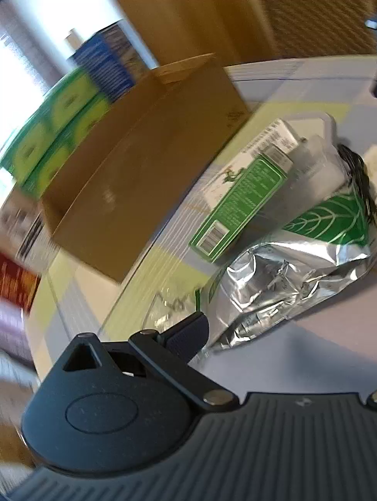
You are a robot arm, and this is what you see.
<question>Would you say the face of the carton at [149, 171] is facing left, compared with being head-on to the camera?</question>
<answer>nope</answer>
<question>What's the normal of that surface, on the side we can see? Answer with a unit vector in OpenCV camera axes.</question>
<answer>(0.56, 0.36, -0.74)</answer>
